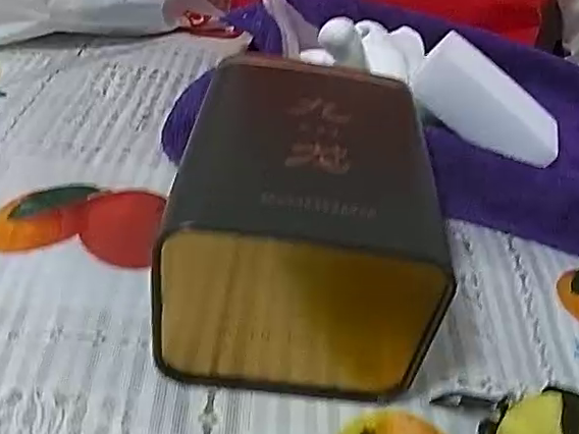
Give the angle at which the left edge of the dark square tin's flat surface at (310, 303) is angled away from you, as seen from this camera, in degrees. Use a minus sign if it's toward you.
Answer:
1
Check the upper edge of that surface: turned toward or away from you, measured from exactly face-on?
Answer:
Toward.
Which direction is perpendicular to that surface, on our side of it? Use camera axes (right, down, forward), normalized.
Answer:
[-0.03, 0.59, -0.80]
